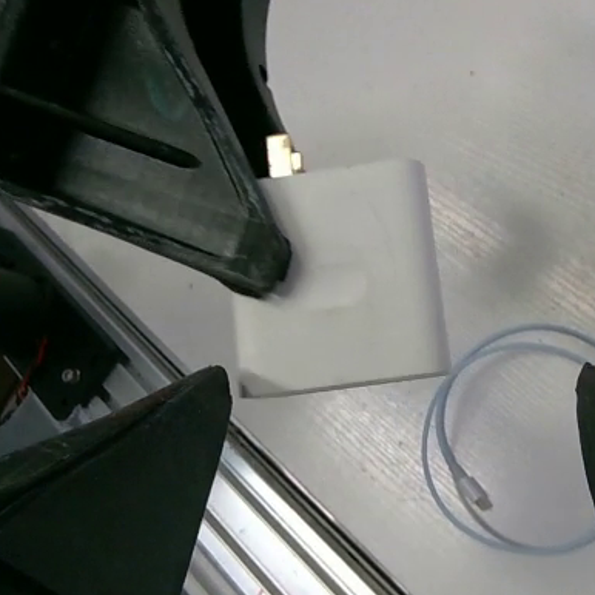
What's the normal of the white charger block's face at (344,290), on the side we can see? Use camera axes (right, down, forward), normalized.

x=-0.27, y=-0.14, z=-0.95

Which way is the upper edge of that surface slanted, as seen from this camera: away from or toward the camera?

Away.

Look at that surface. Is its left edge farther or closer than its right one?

Farther.

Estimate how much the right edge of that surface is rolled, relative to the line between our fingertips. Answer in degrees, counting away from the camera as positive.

-4

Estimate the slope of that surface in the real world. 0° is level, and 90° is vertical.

18 degrees.

